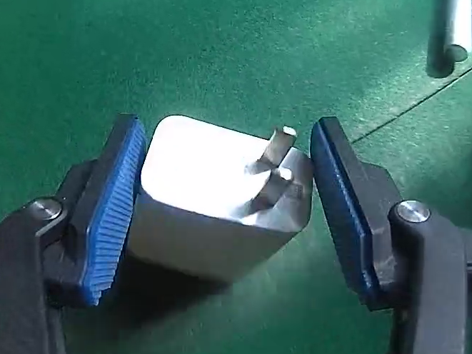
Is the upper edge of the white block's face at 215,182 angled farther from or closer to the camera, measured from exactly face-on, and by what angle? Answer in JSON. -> {"direction": "farther", "degrees": 20}
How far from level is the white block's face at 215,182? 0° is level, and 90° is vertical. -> 5 degrees
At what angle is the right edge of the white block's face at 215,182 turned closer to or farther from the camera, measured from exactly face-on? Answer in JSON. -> {"direction": "farther", "degrees": 7}
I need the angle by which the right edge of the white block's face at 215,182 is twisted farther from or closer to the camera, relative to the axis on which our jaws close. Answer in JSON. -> {"direction": "farther", "degrees": 7}
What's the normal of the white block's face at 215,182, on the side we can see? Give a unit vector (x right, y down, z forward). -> (0.15, -0.35, -0.92)
